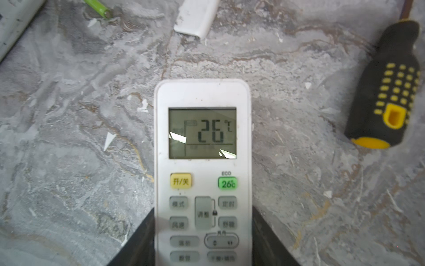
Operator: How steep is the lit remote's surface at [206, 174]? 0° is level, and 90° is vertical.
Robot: 9 degrees
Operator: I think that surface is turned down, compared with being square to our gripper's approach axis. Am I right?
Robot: no
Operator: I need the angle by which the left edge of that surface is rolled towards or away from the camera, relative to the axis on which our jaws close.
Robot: away from the camera by 2 degrees
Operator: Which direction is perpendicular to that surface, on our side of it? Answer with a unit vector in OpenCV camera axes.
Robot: x=0.05, y=0.00, z=-1.00
